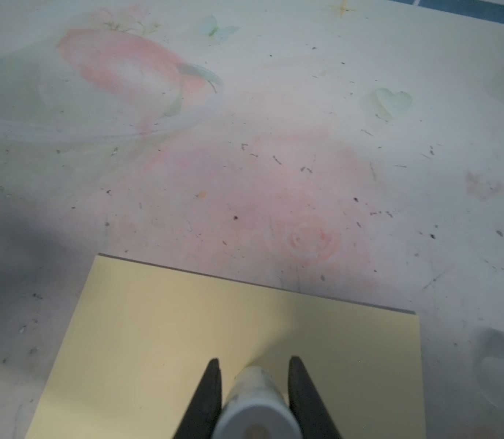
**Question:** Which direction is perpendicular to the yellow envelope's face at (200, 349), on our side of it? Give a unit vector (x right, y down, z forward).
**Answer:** x=0.01, y=-0.41, z=-0.91

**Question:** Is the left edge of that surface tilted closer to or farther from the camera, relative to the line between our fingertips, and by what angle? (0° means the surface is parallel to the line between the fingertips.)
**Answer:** 0°.

